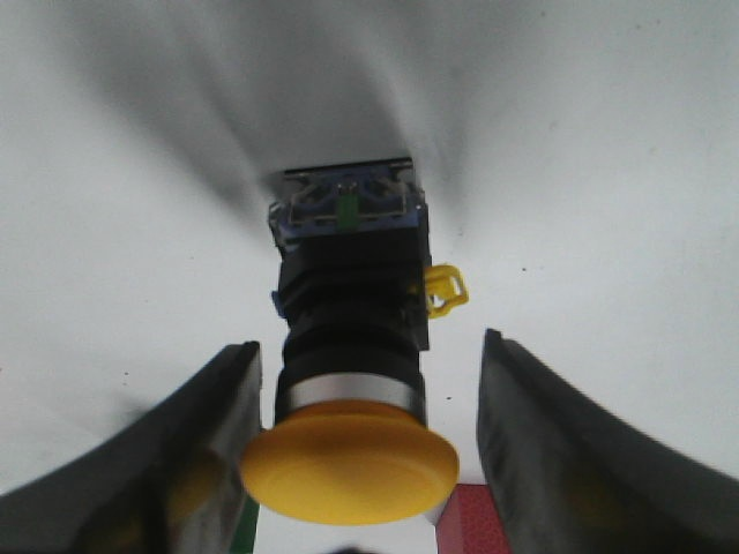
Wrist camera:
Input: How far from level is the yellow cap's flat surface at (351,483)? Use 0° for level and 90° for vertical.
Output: 5°
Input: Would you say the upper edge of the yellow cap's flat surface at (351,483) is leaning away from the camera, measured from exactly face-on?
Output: no
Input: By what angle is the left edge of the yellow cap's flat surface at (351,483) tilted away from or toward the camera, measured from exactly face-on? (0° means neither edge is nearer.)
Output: 2° away from the camera
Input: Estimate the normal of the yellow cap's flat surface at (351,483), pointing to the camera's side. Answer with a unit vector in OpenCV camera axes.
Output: x=0.00, y=0.70, z=-0.71
